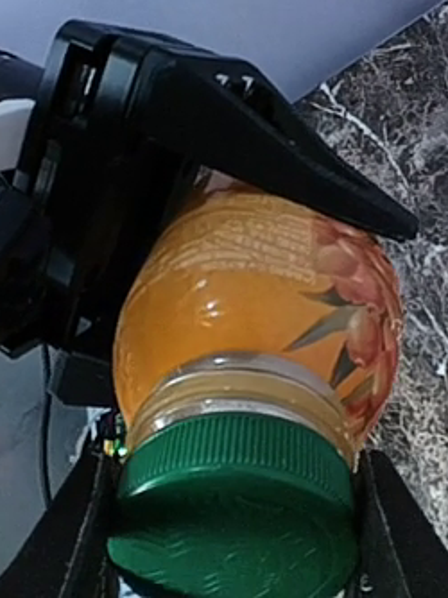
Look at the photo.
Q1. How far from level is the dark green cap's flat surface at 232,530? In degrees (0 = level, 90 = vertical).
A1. 52 deg.

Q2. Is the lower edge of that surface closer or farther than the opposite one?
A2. Farther.

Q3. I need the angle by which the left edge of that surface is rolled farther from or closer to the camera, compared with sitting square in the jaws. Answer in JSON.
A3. {"direction": "farther", "degrees": 4}

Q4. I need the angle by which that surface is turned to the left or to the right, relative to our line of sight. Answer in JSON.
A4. {"direction": "left", "degrees": 6}

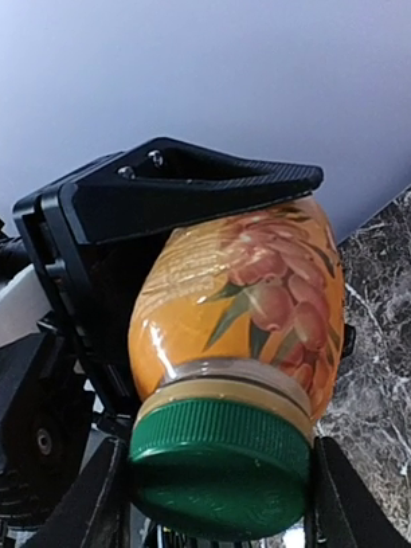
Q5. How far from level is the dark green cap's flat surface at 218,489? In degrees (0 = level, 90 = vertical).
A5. 70 deg.

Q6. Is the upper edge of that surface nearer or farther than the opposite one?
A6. Nearer.

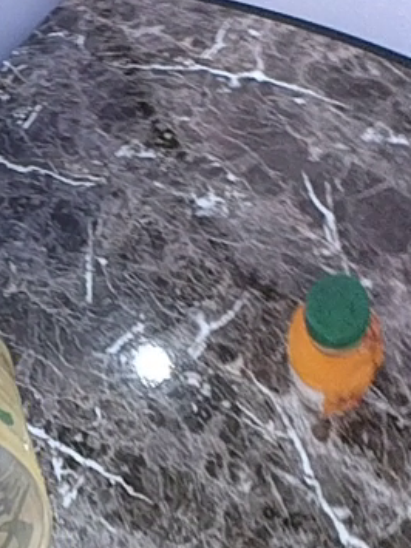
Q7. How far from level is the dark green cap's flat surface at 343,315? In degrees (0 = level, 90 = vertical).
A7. 2 deg.

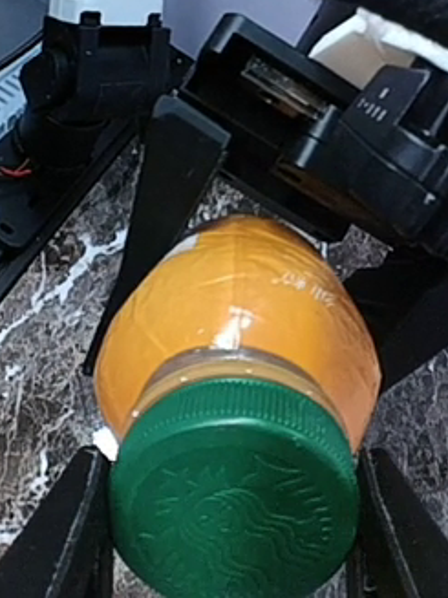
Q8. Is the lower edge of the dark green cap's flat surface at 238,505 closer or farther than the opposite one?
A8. Farther.

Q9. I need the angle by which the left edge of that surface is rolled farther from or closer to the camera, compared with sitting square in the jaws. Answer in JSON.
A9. {"direction": "farther", "degrees": 1}

